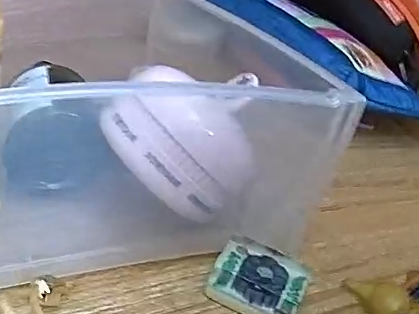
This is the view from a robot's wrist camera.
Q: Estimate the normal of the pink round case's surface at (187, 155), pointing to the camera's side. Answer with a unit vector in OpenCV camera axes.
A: (0.44, 0.58, -0.68)
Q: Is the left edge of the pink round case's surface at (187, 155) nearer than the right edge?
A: yes
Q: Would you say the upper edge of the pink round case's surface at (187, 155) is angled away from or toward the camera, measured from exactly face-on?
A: toward
